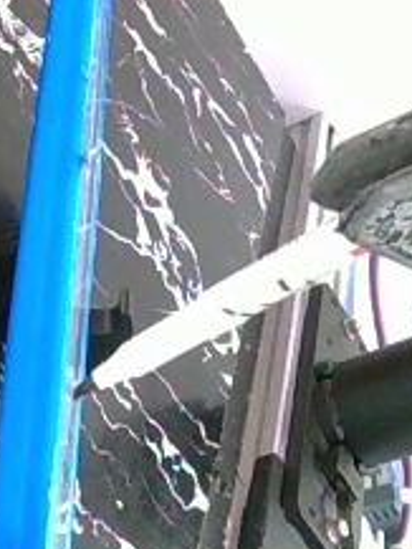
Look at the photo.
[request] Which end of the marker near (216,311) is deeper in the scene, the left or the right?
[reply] left
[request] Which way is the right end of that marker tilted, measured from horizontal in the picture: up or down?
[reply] up
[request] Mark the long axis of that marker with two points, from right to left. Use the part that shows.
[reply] (351,234) and (90,384)
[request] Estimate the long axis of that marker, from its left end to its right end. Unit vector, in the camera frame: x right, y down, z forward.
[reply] (0.85, -0.49, -0.18)
